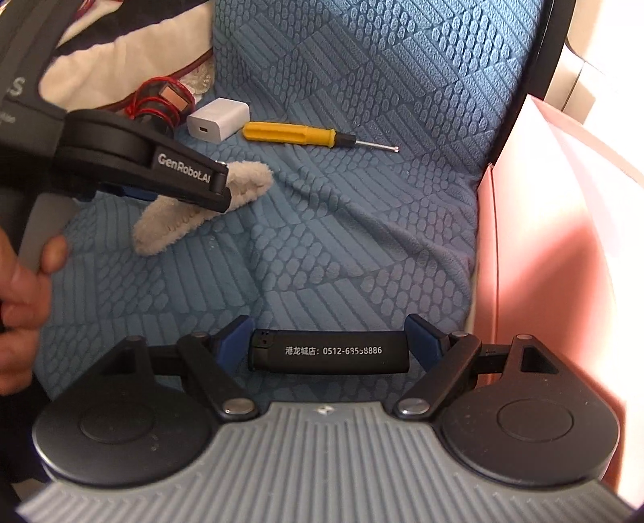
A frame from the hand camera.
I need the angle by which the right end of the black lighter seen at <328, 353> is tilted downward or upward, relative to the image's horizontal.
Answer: 0°
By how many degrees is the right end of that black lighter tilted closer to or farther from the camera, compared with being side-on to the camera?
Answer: farther from the camera by 3°
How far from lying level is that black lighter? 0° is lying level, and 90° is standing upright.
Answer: 4°
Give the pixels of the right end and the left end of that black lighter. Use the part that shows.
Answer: <409, 350> and <248, 350>
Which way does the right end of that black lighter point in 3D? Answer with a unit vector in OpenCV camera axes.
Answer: (1.00, 0.01, 0.02)
